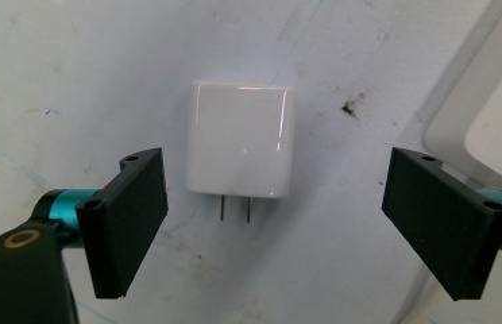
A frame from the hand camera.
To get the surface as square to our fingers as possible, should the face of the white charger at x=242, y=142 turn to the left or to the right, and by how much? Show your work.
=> Normal (right, down, forward): x=-0.03, y=0.07, z=-1.00
Fingers: x=0.00, y=-0.30, z=0.95
Result: turn it to the right by 2°
